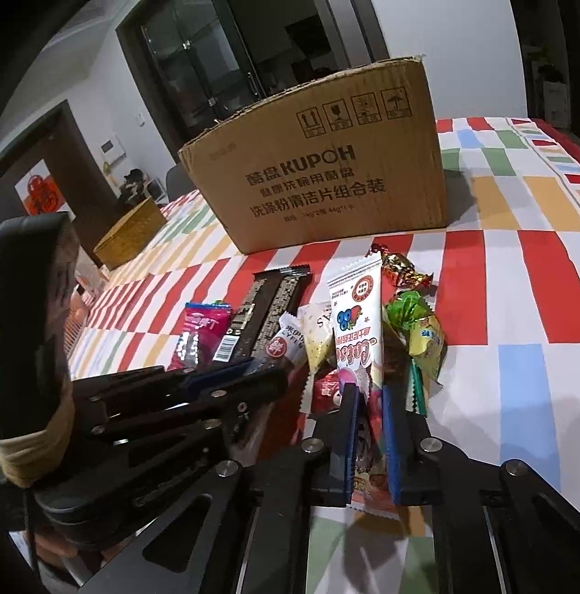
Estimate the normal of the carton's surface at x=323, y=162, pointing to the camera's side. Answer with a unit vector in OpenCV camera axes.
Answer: (-0.30, 0.79, -0.53)
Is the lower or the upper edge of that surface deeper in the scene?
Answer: Lower.
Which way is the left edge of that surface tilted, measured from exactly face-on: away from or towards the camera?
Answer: Away.
